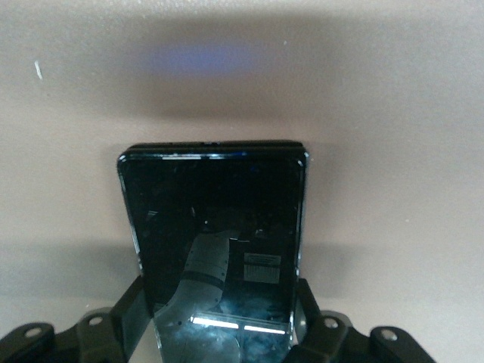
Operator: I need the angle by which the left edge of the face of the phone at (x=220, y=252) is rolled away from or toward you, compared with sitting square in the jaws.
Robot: Away from me by 5 degrees
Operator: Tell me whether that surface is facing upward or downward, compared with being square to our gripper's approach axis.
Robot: Downward
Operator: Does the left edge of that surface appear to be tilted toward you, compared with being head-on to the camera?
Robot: No
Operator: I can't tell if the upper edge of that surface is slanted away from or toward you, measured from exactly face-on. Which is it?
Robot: Toward me
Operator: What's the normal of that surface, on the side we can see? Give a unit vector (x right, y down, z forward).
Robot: [-0.08, 0.38, -0.92]
